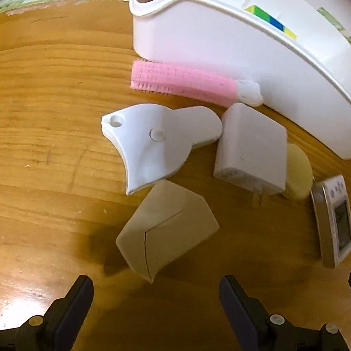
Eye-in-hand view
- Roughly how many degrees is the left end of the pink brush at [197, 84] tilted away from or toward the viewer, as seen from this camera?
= Toward the viewer by 13 degrees
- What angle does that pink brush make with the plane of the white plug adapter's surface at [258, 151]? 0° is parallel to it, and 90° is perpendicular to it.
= 5 degrees
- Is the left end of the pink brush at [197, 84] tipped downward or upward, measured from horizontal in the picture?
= Upward
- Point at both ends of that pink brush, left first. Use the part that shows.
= [131, 76] and [262, 101]
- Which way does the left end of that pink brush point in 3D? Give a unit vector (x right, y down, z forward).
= x=-0.98, y=-0.10, z=-0.16
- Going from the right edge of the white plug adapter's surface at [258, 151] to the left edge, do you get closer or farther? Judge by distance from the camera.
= Closer
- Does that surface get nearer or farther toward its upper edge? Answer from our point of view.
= Farther
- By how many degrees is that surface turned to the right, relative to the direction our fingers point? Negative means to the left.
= 9
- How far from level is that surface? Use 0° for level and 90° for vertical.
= 1 degree
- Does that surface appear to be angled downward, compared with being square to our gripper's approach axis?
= No
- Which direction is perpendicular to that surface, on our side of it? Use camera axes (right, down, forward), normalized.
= x=0.27, y=-0.21, z=-0.94
